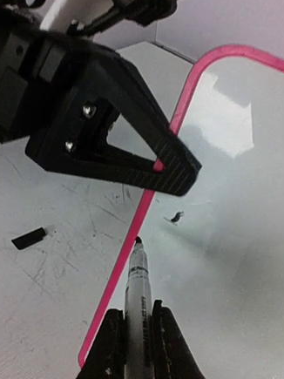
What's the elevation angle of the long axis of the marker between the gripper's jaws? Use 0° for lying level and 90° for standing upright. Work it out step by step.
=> Ends: lower (140, 378); upper (137, 237)
Axis, upper to lower (right, down, forward): [0.02, 0.30, -0.95]
Up: [0.06, -0.63, -0.78]
Result: 34 degrees
